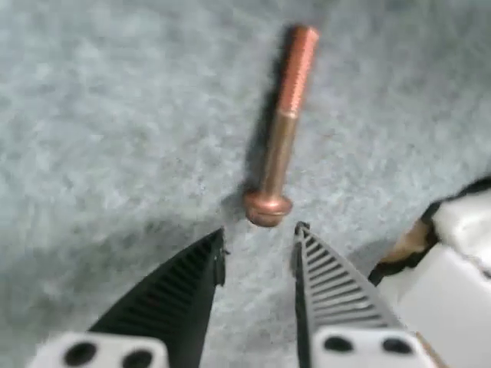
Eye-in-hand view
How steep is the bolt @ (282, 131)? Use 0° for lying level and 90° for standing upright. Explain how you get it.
Ends: lower (263, 226); upper (304, 25)
Axis, upper to lower (right, down, forward): x=-0.15, y=0.90, z=0.41
Up: x=0.28, y=0.53, z=-0.80
Result: 6 deg
